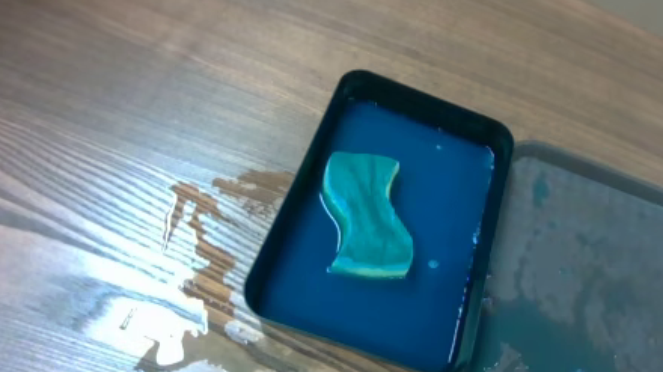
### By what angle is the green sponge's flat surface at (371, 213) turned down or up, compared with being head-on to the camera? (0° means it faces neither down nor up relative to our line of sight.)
Up by 26 degrees

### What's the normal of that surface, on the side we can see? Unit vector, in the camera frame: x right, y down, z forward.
(0.04, -0.48, -0.88)

